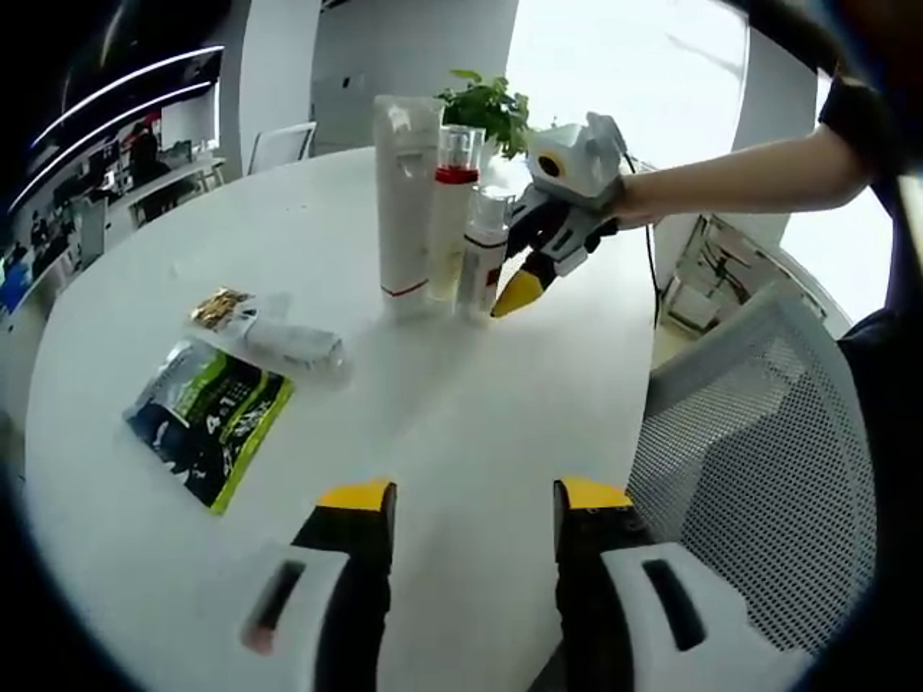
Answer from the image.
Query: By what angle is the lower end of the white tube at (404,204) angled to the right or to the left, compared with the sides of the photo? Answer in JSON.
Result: {"direction": "left", "degrees": 3}
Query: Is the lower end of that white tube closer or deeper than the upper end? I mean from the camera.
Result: deeper
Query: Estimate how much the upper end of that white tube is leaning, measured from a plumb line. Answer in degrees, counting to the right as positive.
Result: 1
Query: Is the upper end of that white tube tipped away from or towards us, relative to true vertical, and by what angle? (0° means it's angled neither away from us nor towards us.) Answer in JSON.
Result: {"direction": "away", "degrees": 4}
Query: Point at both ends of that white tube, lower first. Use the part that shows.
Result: (401,316) and (414,95)
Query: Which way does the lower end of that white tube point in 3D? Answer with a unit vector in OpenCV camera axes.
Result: x=-0.11, y=0.76, z=0.64
